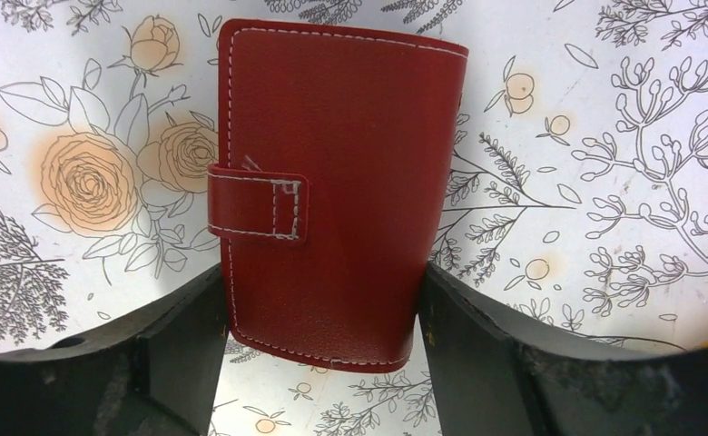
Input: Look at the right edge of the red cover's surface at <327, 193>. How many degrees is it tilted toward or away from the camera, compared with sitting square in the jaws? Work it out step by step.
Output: Normal (right, down, forward): [-0.01, 0.28, -0.96]
Line between the fingertips: [1.00, -0.01, 0.06]
Result: 4 deg toward the camera
